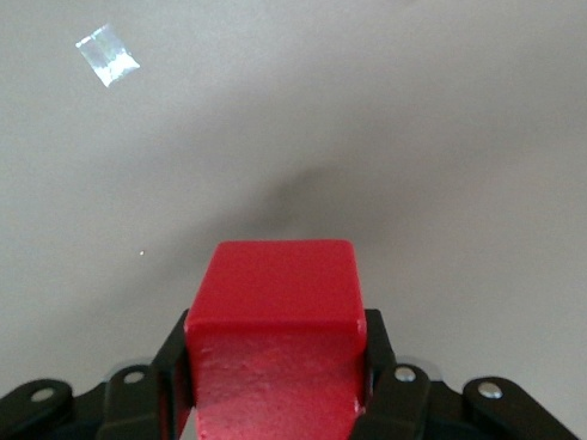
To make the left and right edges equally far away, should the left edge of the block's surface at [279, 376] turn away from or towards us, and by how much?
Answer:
turn it towards us by 4 degrees
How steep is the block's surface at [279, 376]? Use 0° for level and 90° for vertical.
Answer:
7 degrees
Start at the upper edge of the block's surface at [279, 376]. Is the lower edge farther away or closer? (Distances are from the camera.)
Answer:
farther away
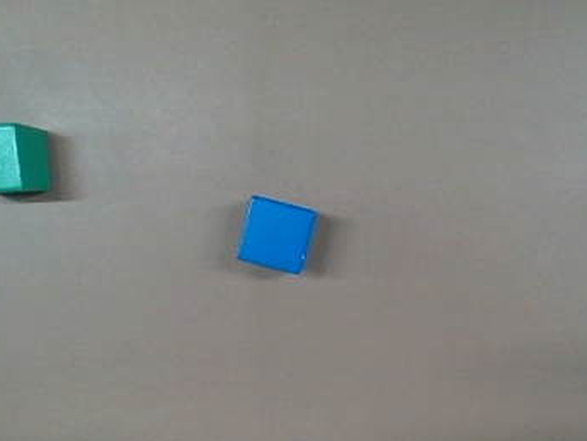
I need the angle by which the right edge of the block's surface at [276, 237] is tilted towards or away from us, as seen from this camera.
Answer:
towards us by 18 degrees
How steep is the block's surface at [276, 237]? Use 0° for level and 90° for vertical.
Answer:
12 degrees
